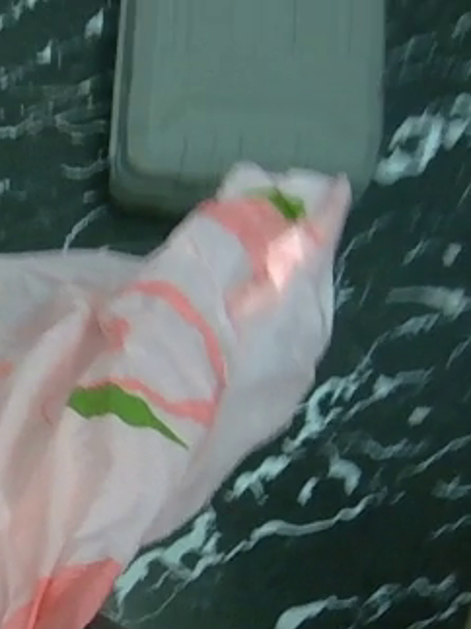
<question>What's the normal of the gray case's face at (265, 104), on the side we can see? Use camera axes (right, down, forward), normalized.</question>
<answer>[0.35, -0.35, -0.87]</answer>
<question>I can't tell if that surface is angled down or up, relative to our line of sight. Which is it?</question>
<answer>Up</answer>
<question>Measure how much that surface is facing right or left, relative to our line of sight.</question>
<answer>23 degrees right</answer>
